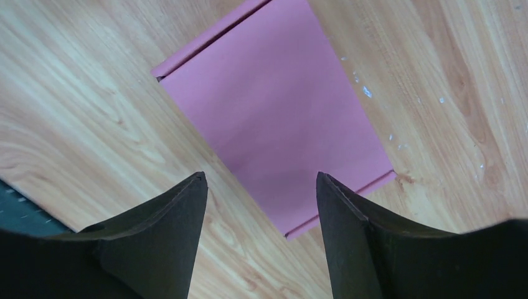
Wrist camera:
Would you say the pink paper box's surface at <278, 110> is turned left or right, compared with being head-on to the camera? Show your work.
Normal (right, down, forward): [0.14, 0.39, -0.91]
Result: Right

